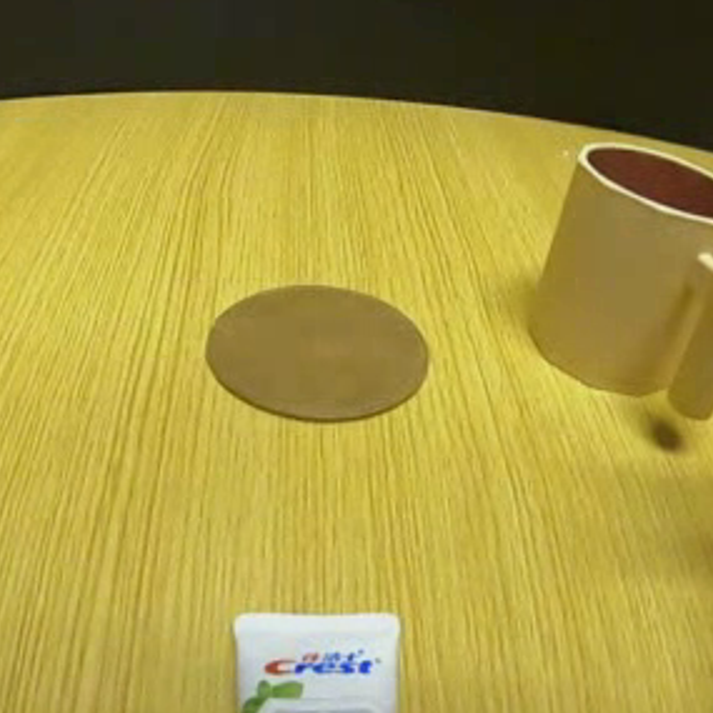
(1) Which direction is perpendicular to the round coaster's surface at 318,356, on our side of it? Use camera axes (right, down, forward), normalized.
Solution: x=0.13, y=-0.77, z=-0.62
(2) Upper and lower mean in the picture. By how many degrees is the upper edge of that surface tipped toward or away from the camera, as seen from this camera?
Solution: 51 deg away from the camera
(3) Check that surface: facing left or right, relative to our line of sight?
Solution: right
